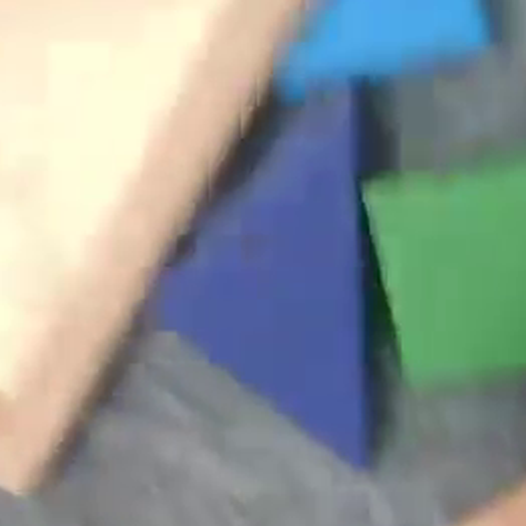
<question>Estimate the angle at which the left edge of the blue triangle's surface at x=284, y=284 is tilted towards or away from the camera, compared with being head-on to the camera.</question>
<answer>5 deg away</answer>
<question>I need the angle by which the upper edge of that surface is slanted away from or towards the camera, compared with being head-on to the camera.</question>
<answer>12 deg towards</answer>
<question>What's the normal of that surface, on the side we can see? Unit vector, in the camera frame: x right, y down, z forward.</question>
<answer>x=-0.10, y=0.18, z=-0.98</answer>
